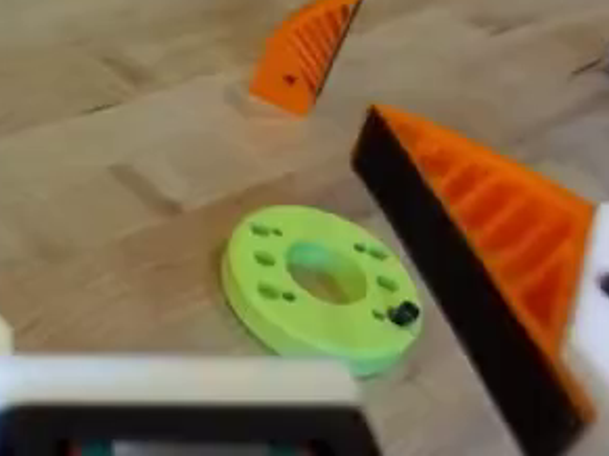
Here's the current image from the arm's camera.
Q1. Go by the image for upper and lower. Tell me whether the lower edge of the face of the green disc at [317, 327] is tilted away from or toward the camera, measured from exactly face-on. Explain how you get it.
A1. Normal (right, down, forward): (0.34, -0.68, -0.65)
Result: toward

